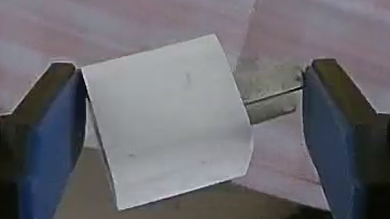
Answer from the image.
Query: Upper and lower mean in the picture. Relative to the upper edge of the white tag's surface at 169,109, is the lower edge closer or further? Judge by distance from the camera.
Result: closer
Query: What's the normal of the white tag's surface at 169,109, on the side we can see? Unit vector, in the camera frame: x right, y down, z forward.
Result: [0.01, -0.41, -0.91]
